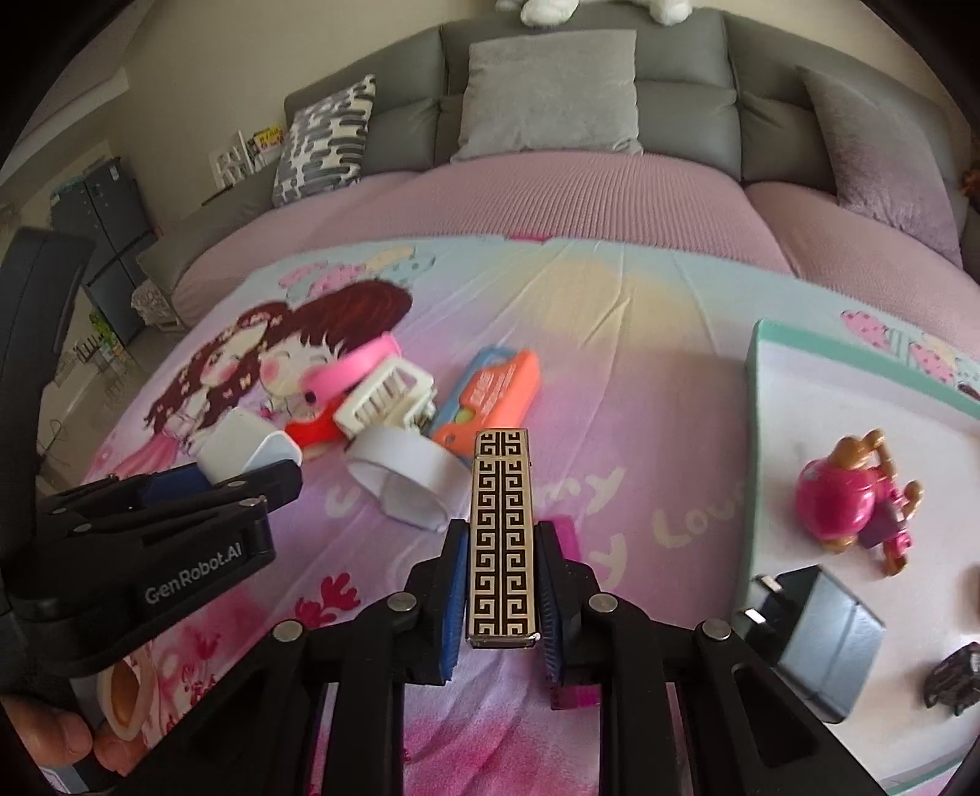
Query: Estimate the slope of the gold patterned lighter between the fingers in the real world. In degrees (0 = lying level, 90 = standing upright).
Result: 10°
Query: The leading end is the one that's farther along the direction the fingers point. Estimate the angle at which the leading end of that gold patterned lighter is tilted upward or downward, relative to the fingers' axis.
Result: 28° upward
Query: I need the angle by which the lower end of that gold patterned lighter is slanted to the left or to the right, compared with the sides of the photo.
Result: 1° to the left
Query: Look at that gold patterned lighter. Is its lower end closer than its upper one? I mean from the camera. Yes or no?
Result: yes
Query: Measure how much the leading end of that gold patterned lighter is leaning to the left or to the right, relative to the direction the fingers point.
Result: 1° to the right
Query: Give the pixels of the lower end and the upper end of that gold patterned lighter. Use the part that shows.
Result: (499,648) and (502,429)
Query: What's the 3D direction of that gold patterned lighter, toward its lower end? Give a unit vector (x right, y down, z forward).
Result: (-0.03, 0.61, -0.79)
